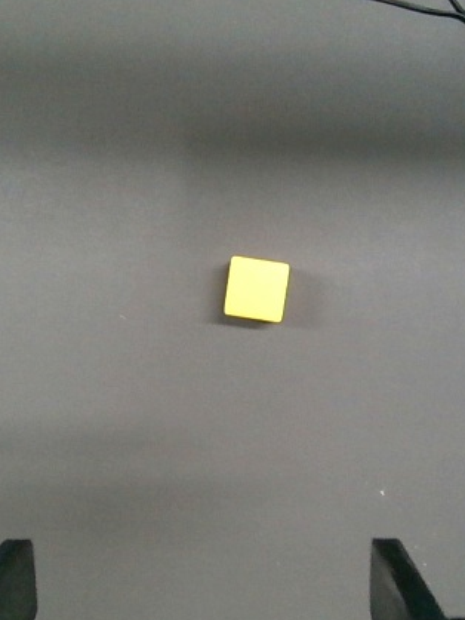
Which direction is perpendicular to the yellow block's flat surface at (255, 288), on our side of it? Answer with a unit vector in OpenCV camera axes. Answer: x=0.00, y=0.03, z=-1.00
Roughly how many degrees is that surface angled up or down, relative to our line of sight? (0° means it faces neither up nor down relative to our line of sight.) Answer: 0°
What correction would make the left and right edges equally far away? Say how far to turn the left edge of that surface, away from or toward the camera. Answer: Turn it 2° away from the camera
